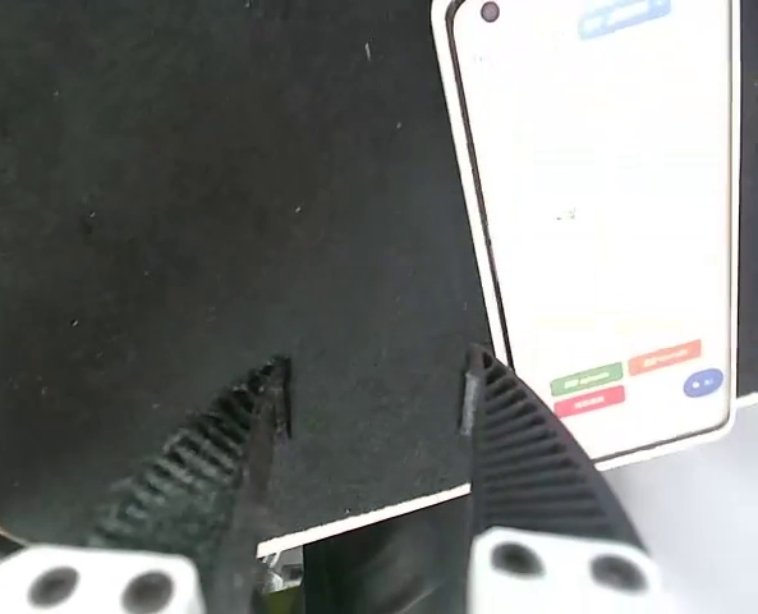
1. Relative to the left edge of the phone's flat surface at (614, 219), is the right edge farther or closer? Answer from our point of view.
Farther
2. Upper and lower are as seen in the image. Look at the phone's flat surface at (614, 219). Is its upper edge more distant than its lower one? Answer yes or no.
No
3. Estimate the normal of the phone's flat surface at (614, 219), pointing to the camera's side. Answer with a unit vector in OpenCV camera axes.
(0.11, 0.43, -0.90)
